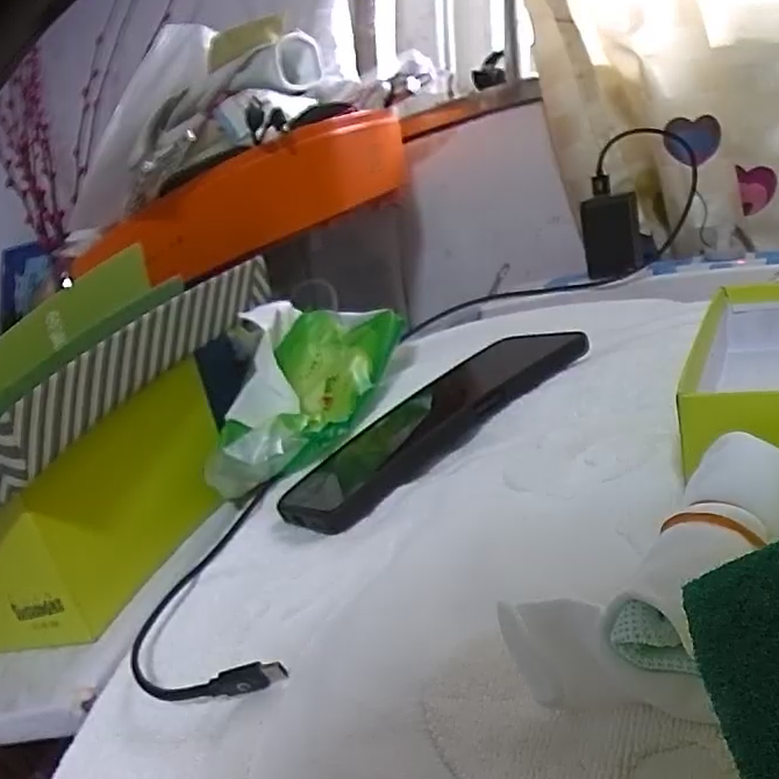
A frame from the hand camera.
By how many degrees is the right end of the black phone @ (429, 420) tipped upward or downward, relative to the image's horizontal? Up by 36 deg.
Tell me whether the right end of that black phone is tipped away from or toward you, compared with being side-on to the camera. Away.
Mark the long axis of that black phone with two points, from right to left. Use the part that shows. (580, 324) and (291, 532)
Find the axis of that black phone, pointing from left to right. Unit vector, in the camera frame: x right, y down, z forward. (0.77, -0.48, 0.42)
